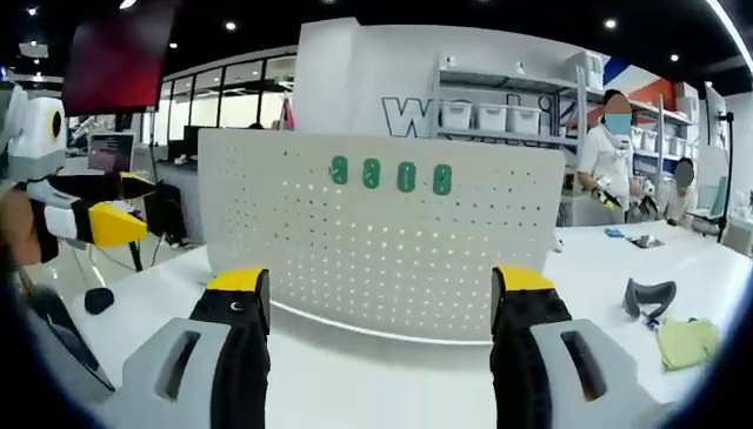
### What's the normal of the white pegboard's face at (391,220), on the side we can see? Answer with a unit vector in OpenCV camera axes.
[-0.24, 0.28, -0.93]

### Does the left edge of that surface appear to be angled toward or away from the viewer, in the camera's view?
away

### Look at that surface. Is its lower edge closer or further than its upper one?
further

